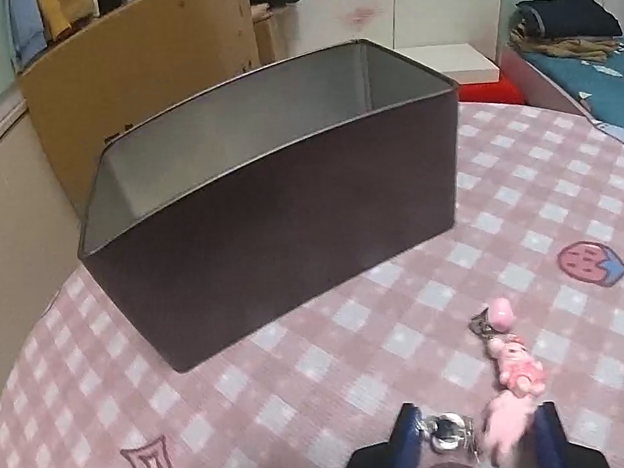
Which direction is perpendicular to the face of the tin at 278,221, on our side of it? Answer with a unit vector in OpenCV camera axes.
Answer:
(0.37, 0.55, -0.75)
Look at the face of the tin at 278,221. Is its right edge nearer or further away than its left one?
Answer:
Further away
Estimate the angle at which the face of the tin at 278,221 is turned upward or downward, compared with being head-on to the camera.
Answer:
33° downward
